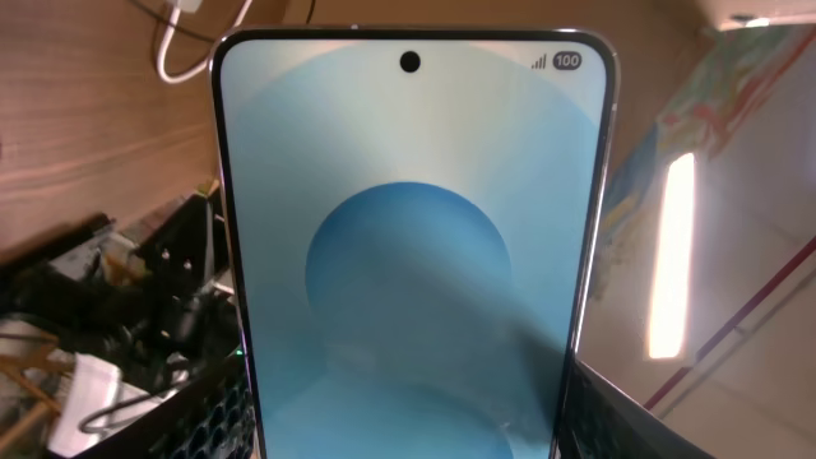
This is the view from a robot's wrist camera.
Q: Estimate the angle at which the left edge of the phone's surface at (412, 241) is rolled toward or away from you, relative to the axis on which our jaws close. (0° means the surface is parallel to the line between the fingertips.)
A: Away from me by 1°
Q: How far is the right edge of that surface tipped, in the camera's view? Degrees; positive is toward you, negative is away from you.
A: 1
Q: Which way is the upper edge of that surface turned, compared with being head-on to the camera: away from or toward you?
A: Toward me
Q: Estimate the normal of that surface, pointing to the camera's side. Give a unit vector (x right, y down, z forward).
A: x=-0.03, y=0.29, z=-0.96
